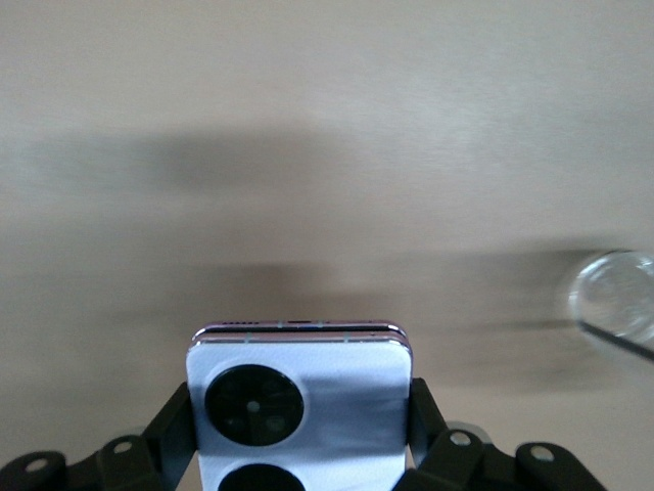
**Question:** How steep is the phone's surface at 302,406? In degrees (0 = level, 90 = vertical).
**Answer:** 3 deg

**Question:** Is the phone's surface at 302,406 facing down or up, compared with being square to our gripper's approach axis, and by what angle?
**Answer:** 6 deg down

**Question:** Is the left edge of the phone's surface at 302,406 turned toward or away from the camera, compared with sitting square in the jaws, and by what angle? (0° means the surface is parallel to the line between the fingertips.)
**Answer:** 2 deg toward

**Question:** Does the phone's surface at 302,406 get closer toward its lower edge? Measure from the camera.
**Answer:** no

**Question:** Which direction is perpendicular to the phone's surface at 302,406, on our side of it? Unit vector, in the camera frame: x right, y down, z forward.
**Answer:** x=0.04, y=0.22, z=-0.98

